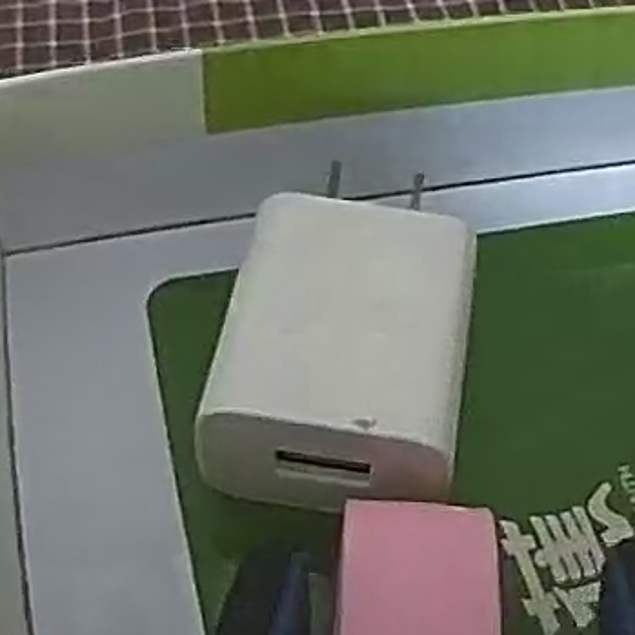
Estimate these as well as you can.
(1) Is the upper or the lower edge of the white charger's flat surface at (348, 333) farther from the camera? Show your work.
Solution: Normal (right, down, forward): (0.05, -0.62, -0.78)
Result: upper
